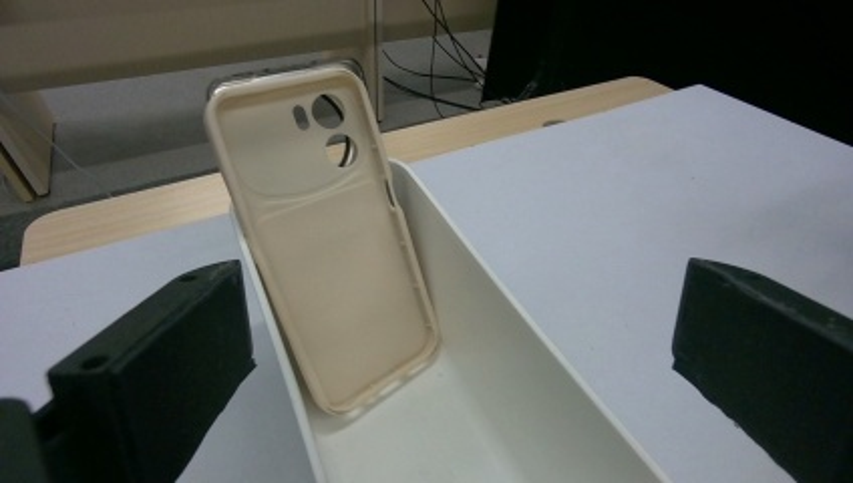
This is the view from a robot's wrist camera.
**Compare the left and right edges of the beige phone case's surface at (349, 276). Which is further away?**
the right edge

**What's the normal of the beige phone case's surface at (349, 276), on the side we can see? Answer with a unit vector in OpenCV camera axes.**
[0.52, 0.03, -0.85]

